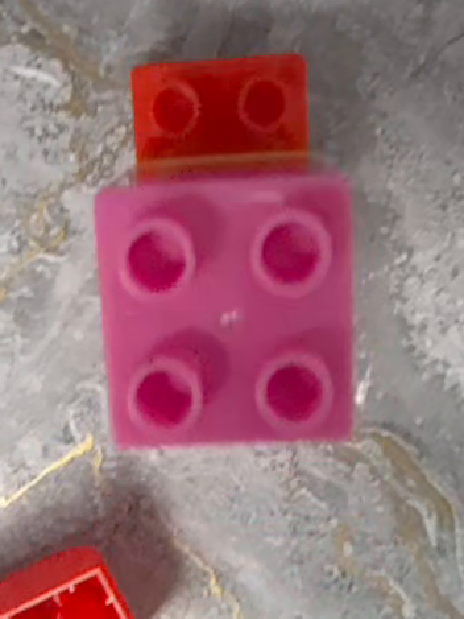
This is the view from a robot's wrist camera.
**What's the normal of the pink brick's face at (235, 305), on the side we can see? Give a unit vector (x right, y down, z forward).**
x=0.04, y=0.16, z=-0.99

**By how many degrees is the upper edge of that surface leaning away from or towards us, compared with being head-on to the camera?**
9 degrees towards us

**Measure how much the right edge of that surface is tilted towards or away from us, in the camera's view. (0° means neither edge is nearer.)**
3 degrees away from us

